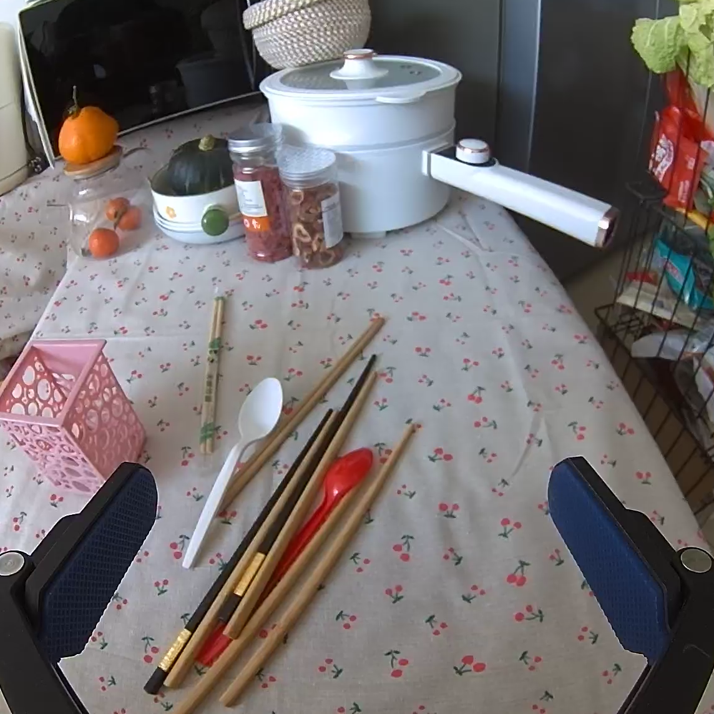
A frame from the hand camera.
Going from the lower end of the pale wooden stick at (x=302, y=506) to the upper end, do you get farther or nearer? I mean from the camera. Farther.
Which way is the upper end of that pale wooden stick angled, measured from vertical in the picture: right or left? Right.
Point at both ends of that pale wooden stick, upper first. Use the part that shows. (x=375, y=371) and (x=228, y=636)
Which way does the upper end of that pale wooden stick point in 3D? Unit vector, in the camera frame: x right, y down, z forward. [0.38, -0.65, 0.66]
